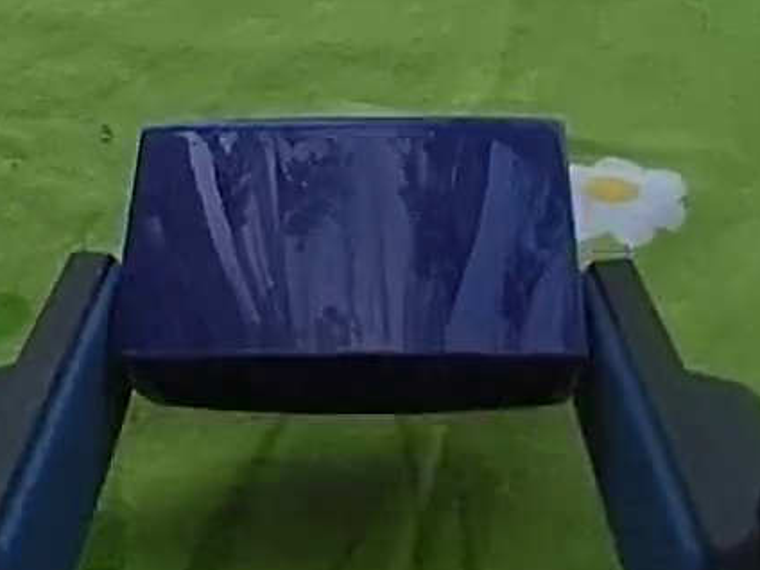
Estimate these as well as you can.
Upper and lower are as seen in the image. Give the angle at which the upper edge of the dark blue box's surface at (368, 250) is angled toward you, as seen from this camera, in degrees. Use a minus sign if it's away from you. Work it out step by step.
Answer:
Normal (right, down, forward): (-0.02, -0.40, -0.92)
Result: -25
